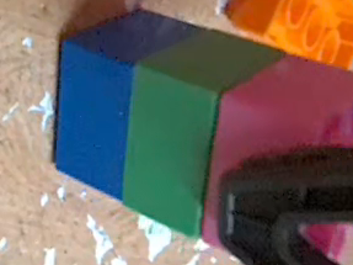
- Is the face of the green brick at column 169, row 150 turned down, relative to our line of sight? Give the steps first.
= Normal (right, down, forward): [-0.47, 0.37, -0.81]
Result: yep
